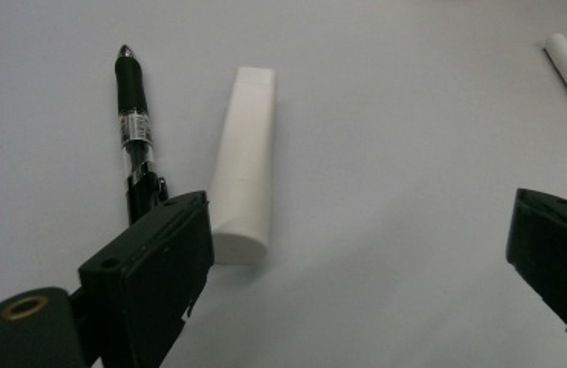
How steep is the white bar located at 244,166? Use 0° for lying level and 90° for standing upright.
1 degree.
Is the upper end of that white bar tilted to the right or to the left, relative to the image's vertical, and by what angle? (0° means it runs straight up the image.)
6 degrees right.
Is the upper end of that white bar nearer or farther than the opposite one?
Farther.
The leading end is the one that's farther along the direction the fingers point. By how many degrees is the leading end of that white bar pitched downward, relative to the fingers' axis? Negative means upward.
-37
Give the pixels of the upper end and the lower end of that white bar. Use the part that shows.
255,66 and 233,265
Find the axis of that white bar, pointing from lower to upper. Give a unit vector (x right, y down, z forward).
(0.02, -0.82, 0.58)
